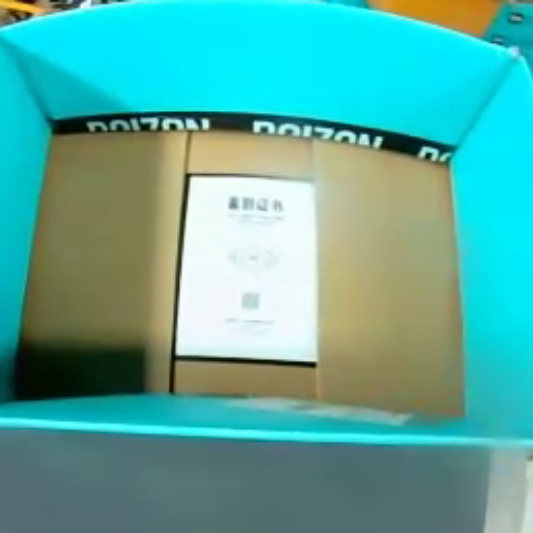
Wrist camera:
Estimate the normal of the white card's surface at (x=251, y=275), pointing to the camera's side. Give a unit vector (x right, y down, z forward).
x=0.05, y=-0.31, z=-0.95
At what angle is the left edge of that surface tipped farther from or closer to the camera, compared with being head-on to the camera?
closer by 1°
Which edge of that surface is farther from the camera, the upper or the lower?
upper
